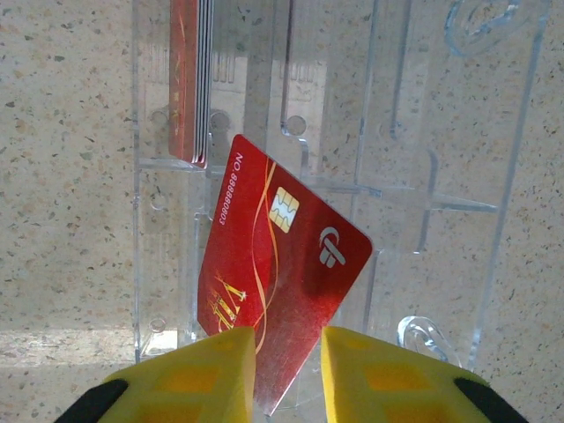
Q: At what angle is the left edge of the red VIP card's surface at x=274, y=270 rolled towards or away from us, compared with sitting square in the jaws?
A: away from us by 41 deg
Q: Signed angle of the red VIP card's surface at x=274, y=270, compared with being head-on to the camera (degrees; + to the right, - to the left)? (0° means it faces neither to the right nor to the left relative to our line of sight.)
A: -45
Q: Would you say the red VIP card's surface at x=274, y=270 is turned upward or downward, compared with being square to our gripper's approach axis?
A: upward
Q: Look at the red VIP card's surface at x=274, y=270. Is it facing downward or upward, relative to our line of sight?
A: downward
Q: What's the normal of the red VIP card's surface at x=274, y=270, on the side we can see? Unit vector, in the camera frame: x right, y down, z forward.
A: [-0.66, 0.18, -0.73]
